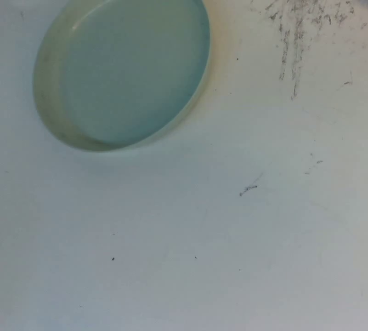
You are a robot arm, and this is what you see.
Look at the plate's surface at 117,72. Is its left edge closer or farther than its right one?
farther
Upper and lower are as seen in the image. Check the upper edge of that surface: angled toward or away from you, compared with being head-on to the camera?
away from me
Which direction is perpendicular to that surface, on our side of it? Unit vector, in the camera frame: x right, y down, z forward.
[-0.51, -0.28, -0.81]
